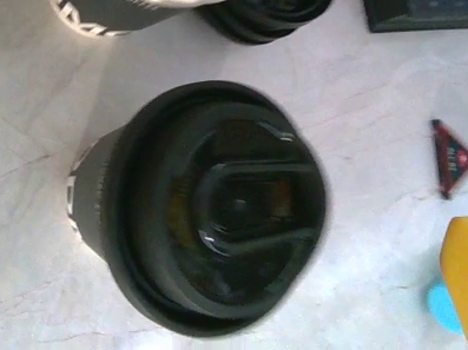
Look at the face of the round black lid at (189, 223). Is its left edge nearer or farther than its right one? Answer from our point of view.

nearer

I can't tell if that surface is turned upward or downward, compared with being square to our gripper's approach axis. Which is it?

up

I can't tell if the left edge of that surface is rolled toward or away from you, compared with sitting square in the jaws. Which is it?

toward

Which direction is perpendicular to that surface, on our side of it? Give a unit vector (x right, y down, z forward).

[0.53, 0.03, -0.85]

